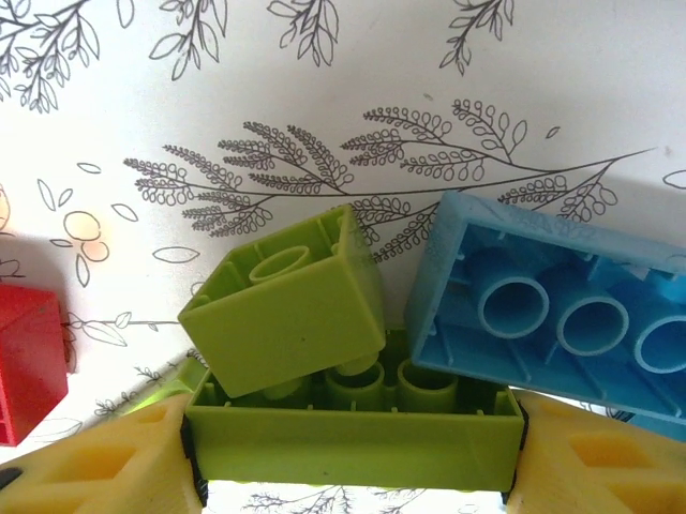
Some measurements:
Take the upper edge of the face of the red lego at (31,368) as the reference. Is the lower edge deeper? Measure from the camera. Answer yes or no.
yes

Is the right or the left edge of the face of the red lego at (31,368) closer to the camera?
the left edge

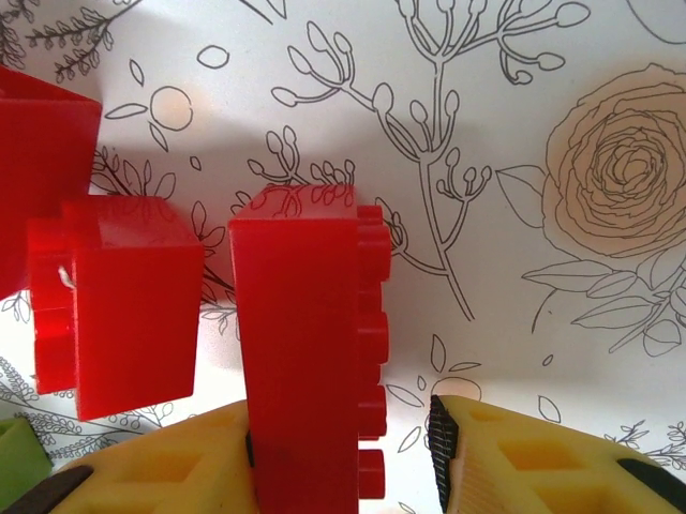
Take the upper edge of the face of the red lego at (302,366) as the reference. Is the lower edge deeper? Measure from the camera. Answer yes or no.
yes

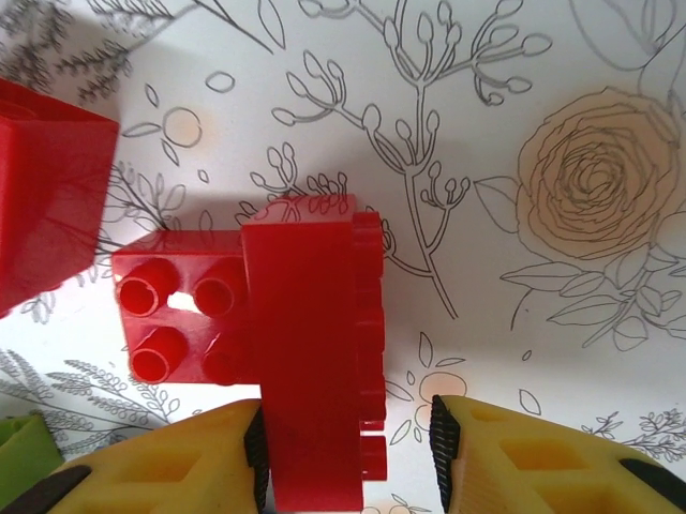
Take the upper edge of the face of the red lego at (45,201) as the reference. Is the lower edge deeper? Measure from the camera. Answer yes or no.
yes

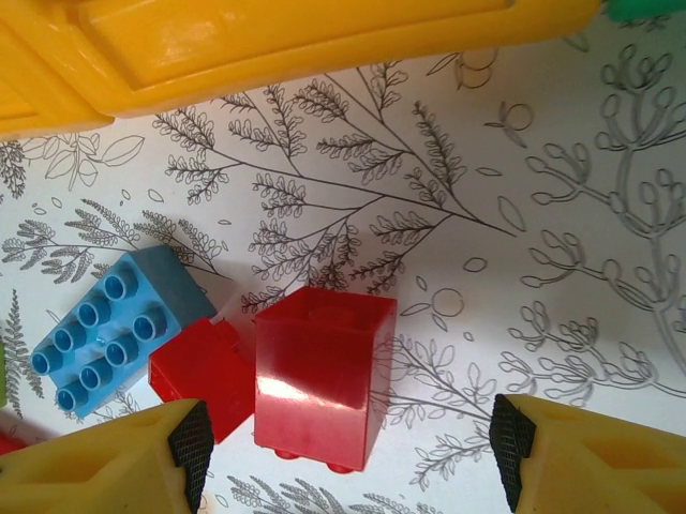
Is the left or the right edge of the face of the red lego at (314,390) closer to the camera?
the right edge

